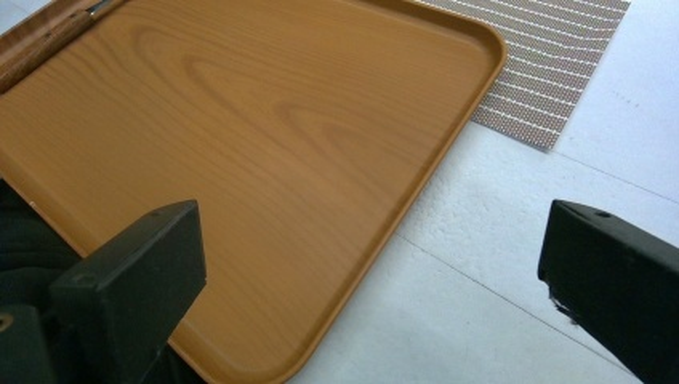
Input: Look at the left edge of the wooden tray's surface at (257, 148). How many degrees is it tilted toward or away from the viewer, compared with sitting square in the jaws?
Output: 7° away.
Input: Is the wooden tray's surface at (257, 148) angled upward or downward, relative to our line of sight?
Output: Up.
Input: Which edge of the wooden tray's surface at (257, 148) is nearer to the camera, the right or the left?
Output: Right.
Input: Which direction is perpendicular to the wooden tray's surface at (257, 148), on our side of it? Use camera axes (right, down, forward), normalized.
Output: (-0.12, -0.47, -0.88)
